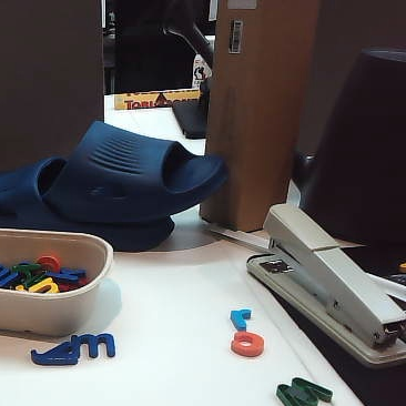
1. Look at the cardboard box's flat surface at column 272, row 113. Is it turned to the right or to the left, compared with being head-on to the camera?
to the right
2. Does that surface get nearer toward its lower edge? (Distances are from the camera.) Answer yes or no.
no
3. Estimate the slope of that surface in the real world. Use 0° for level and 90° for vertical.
90 deg
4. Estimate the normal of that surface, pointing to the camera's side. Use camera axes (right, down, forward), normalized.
[0.53, 0.32, -0.79]
